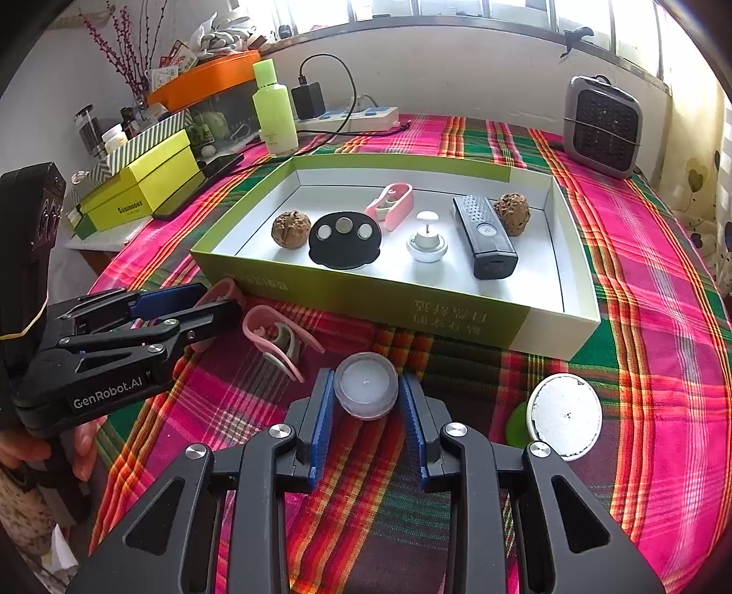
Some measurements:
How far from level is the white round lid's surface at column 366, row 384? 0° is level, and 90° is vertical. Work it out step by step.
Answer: Normal (right, down, forward): x=-0.24, y=-0.51, z=-0.82
Up: x=-0.14, y=-0.64, z=-0.75
Result: 11°.
